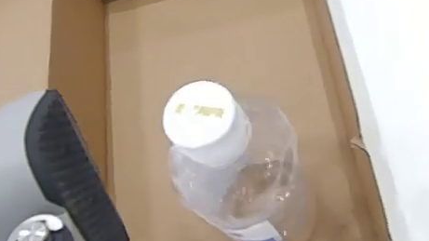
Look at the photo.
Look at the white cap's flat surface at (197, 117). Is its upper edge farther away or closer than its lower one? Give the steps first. Normal (right, down, forward): x=-0.34, y=-0.37, z=-0.86
Result: farther away
